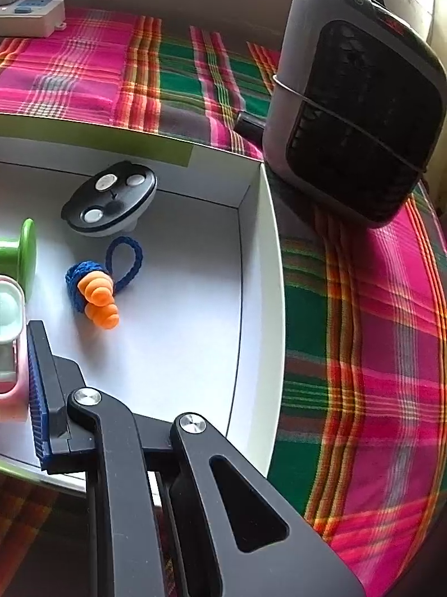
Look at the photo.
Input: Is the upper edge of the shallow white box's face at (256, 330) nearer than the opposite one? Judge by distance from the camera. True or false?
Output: False.
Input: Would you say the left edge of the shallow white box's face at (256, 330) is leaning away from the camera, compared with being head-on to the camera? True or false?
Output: True.
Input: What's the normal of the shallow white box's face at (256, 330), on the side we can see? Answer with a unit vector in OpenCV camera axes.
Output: [-0.92, -0.21, -0.34]
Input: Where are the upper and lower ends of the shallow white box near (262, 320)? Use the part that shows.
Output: (251, 166) and (238, 473)
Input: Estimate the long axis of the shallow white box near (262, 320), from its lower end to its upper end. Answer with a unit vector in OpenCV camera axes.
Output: [0.04, -0.90, 0.44]
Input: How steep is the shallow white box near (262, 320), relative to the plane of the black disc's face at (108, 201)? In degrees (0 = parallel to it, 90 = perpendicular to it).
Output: 6 degrees.
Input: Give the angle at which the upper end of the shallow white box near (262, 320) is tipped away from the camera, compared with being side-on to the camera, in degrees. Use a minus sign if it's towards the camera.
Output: 27
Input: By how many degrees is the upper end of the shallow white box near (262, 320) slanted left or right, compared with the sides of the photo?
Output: 2 degrees right.
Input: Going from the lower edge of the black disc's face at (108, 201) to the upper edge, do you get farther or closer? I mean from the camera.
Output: Farther.
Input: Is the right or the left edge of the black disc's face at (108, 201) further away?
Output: The left edge.
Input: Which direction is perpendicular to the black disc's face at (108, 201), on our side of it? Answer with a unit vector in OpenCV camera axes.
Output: [-0.08, -0.53, -0.84]
